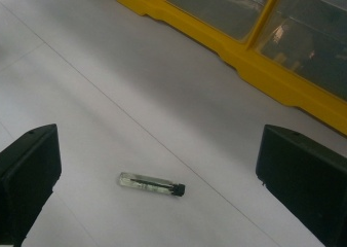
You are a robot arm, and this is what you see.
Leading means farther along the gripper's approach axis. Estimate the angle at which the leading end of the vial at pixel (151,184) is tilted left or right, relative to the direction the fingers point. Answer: left by 74 degrees
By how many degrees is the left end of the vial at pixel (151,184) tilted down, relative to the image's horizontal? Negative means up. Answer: -11
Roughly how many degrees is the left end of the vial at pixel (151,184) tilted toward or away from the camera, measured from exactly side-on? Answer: away by 9 degrees
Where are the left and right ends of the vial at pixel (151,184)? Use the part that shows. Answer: (119,177) and (184,190)
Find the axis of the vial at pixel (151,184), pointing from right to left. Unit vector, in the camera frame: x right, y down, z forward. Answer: [-0.99, -0.12, 0.09]
